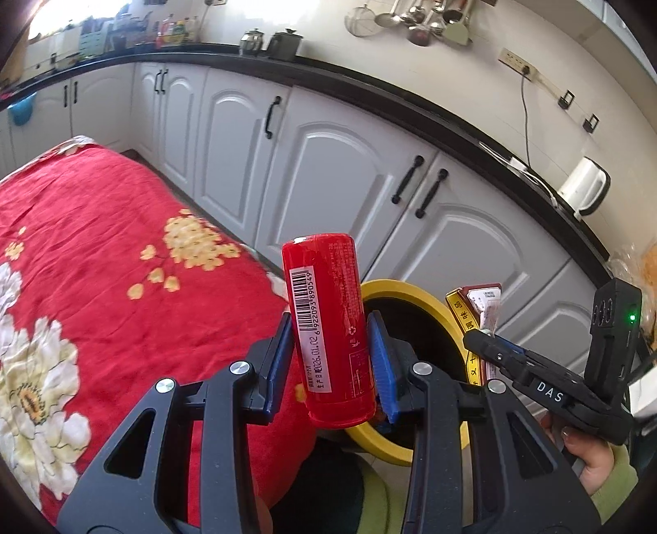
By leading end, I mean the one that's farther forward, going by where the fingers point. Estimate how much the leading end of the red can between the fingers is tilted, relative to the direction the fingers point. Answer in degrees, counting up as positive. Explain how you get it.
Ends: upper (315, 235); lower (345, 427)
Axis, lower to upper (right, down, forward): [-0.15, -0.99, 0.05]
Fingers: [-0.01, -0.28, 0.96]
Result: 70
